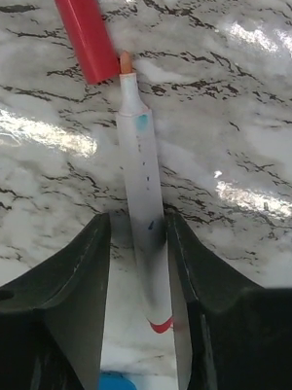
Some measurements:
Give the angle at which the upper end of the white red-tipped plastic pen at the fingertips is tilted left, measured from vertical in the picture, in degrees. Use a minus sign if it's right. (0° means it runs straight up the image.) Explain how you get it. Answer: Ends: upper (x=124, y=51); lower (x=163, y=332)
Result: 8
